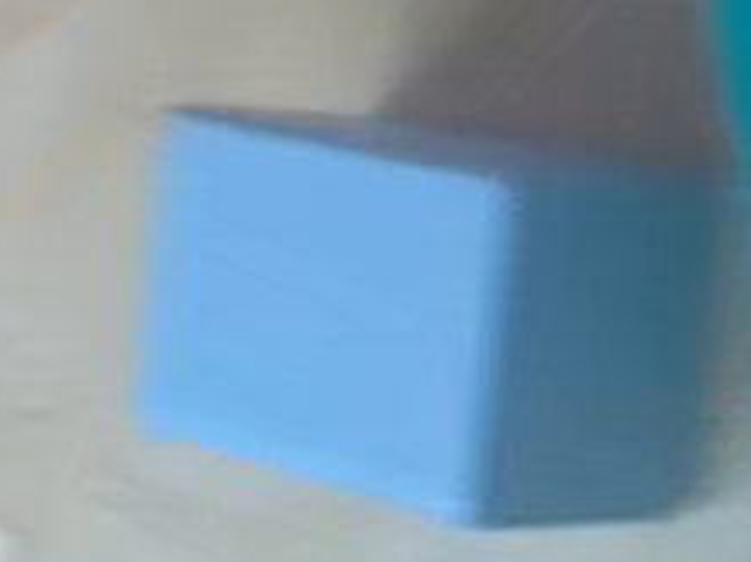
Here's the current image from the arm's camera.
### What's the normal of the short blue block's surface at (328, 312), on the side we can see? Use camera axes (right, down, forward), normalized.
[-0.52, 0.01, -0.85]

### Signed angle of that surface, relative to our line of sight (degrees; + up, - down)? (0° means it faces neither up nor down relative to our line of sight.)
-1

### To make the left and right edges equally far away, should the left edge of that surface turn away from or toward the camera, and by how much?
turn it 32° toward the camera

